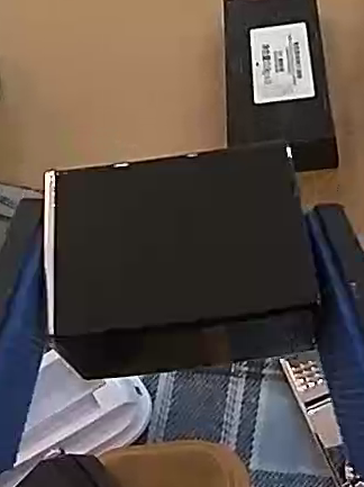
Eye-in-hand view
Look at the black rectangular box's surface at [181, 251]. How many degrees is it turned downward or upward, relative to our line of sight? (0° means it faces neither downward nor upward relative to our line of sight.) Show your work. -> Normal (right, down, forward): x=-0.09, y=-0.47, z=-0.88
Result: 27 deg up
